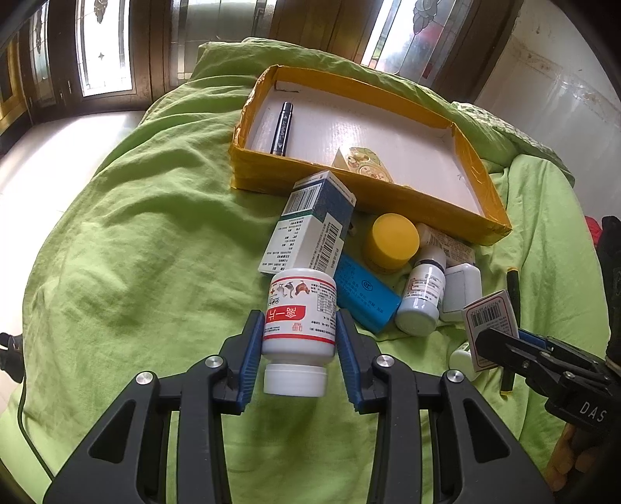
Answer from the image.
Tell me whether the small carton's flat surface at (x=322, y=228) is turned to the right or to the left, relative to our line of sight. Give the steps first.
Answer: Normal (right, down, forward): x=0.66, y=-0.03, z=-0.75
Result: Right.
